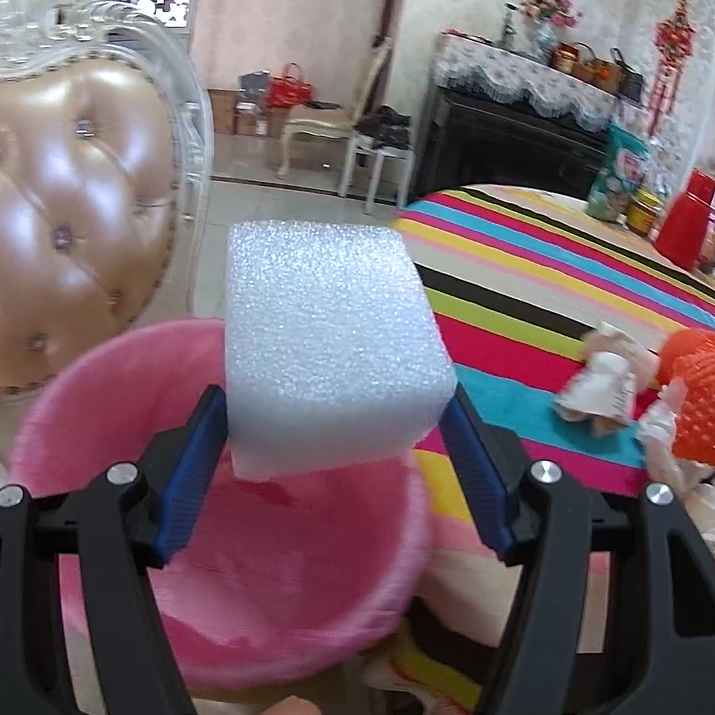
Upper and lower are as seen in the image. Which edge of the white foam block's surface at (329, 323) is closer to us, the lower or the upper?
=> The lower edge.
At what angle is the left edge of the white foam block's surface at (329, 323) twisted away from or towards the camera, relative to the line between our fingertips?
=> Towards the camera by 11 degrees.
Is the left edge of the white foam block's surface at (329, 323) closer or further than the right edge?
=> Closer.
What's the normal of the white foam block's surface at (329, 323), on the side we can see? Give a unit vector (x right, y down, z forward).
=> [0.24, -0.48, -0.84]
